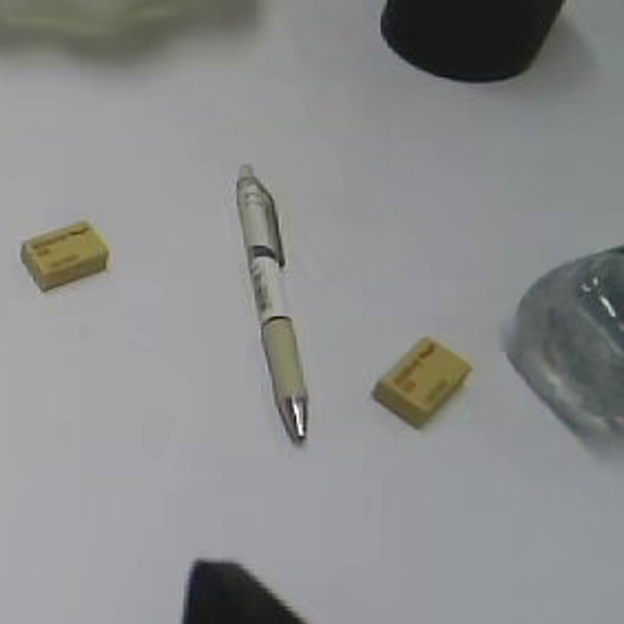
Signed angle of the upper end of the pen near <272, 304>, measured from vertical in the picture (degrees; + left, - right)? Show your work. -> Ends: upper <249, 165>; lower <297, 444>
Result: 10
